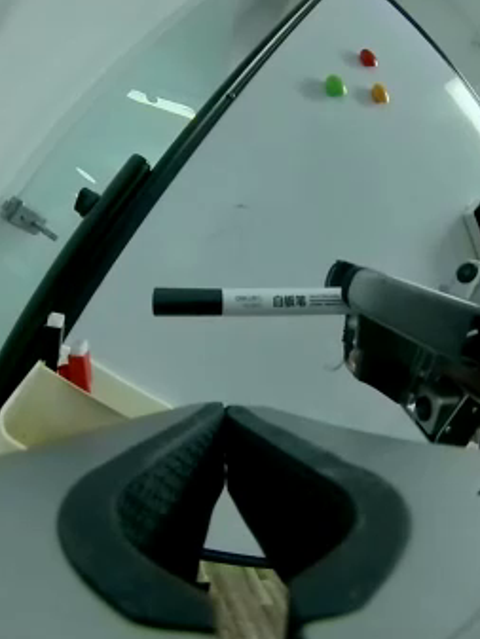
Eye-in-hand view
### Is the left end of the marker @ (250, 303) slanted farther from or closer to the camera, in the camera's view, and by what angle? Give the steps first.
Ends: left (152, 302); right (349, 301)
Axis, right to left (right, down, forward): x=-1.00, y=0.00, z=-0.08
Result: 7° closer

